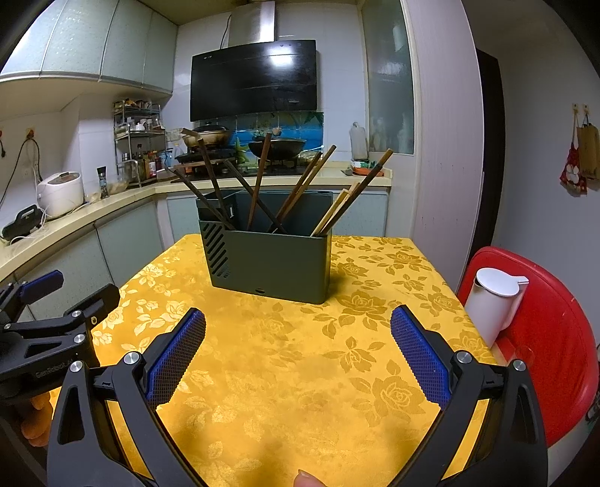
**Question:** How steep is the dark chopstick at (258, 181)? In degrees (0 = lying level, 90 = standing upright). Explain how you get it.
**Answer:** Ends: upper (269, 132); lower (248, 230)
Axis, lower to upper (right, down, forward): (0.27, -0.81, -0.52)
Up: (-0.02, -0.92, -0.40)
Result: 71 deg

